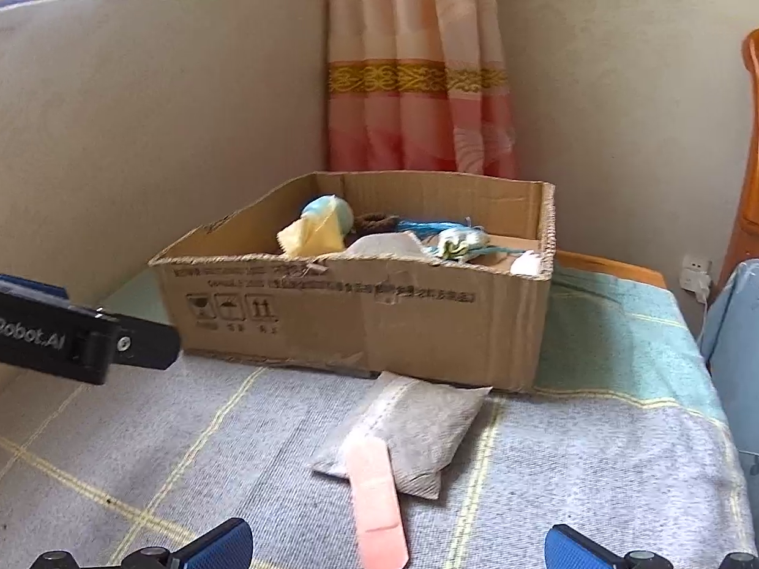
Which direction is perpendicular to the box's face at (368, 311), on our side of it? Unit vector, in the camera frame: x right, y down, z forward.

x=-0.30, y=0.44, z=-0.85

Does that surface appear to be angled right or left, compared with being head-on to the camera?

left

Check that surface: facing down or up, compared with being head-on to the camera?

down

